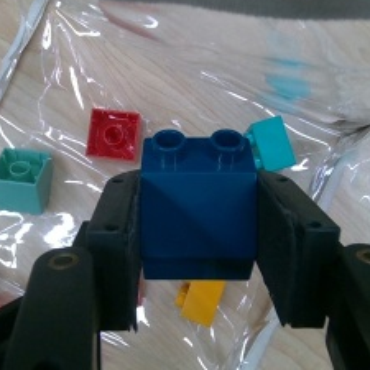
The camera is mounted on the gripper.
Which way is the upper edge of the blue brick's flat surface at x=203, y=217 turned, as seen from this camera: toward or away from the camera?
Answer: toward
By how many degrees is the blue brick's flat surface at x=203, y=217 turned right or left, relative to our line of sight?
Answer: 4 degrees right
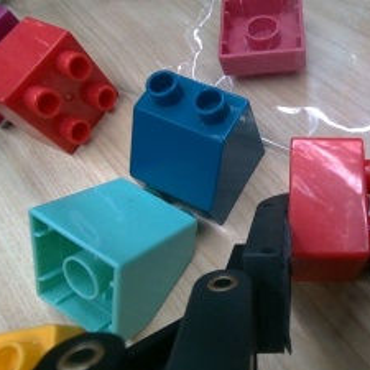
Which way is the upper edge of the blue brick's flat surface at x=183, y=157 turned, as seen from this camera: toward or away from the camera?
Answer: toward
